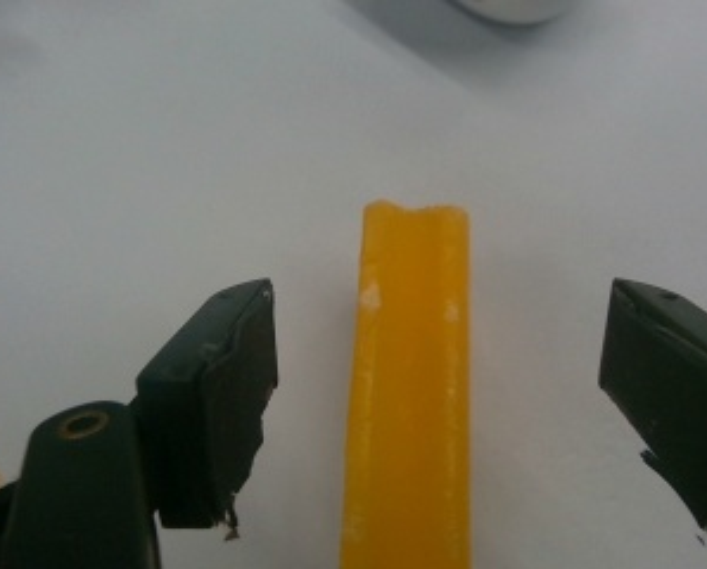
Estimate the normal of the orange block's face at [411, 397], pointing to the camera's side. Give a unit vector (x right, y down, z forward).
(-0.06, -0.34, -0.94)
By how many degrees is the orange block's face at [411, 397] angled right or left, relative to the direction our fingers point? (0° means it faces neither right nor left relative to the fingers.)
Right by 1 degree
